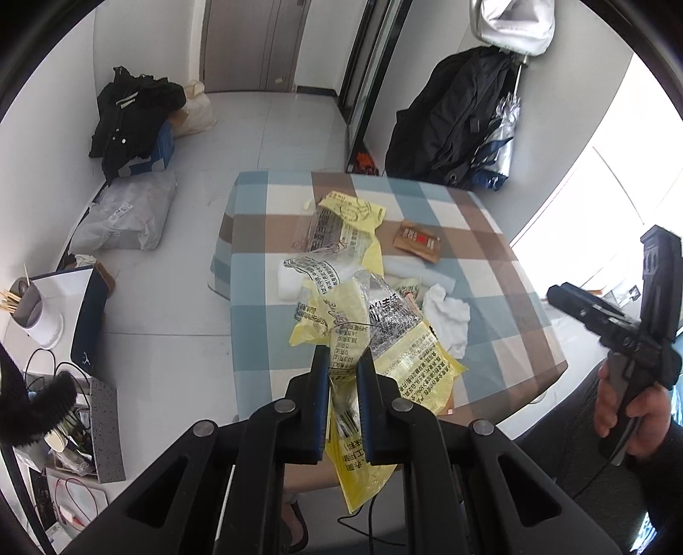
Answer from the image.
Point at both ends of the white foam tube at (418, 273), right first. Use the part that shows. (455, 284) and (381, 262)
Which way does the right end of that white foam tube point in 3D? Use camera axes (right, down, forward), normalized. x=0.97, y=0.25, z=0.01
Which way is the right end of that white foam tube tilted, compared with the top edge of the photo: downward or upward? Down.
